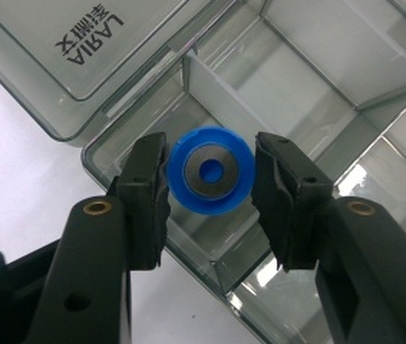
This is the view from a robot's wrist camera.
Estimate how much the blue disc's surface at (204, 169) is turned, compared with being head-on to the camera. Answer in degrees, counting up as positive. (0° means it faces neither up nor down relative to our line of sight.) -8
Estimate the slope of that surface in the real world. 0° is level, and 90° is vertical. 10 degrees
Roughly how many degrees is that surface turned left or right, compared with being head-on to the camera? Right by 3 degrees
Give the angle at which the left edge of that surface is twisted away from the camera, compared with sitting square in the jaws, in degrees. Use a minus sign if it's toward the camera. -1
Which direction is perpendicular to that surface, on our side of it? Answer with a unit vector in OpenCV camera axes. [0.06, 0.14, -0.99]
